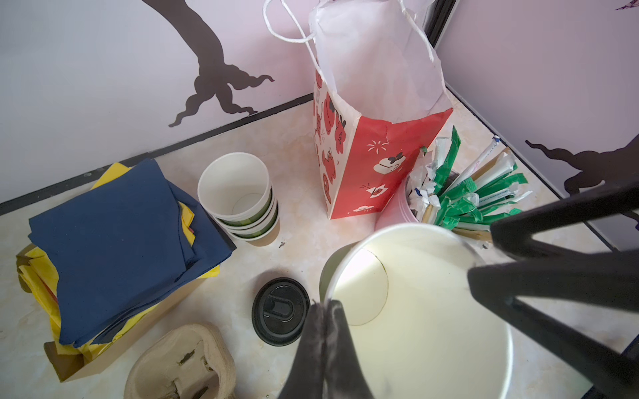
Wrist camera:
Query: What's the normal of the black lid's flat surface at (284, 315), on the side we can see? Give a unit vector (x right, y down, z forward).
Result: (0.23, -0.51, -0.83)
